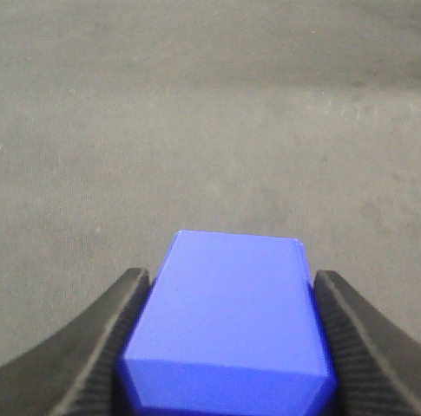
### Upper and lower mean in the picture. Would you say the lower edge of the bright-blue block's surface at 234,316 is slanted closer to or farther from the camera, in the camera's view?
closer

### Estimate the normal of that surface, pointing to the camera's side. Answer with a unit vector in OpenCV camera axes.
(0.02, -0.91, -0.42)

